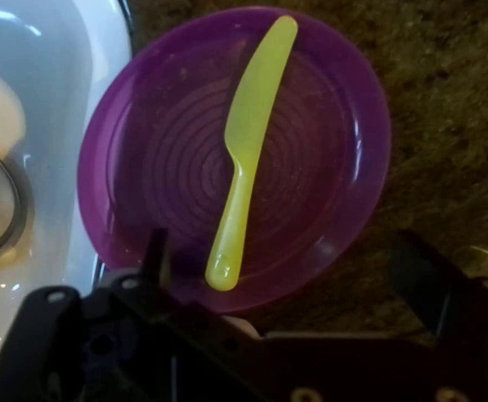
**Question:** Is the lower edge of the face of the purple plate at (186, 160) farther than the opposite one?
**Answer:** Yes

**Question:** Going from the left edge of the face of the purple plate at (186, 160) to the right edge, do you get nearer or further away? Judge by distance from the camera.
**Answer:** Further away

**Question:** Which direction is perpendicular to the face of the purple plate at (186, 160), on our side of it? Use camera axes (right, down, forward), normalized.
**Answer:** (0.33, 0.41, -0.85)

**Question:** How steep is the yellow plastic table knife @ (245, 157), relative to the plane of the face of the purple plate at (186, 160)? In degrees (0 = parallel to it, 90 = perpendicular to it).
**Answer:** 1 deg

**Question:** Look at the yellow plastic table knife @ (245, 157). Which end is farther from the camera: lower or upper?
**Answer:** The lower end

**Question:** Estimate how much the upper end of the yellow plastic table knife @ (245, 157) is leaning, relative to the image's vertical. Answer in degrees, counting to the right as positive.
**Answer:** 10

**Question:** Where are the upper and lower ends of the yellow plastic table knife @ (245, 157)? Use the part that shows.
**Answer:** (271, 12) and (220, 291)

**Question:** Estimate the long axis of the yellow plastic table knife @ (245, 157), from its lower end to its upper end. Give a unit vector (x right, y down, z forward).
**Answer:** (0.17, -0.92, -0.35)

